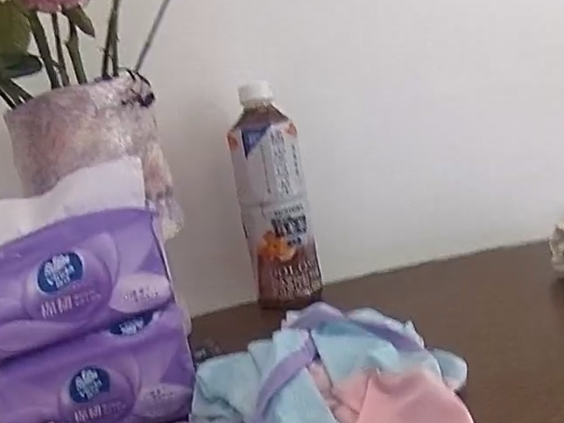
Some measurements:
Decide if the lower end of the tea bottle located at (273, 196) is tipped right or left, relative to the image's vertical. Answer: Right.
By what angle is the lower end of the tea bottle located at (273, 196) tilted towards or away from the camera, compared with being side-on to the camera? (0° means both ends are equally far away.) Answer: 7° away.
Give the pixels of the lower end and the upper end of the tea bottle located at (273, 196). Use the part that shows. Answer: (293, 308) and (253, 84)
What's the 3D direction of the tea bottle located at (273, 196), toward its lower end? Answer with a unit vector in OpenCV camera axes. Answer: (0.17, 0.98, 0.14)
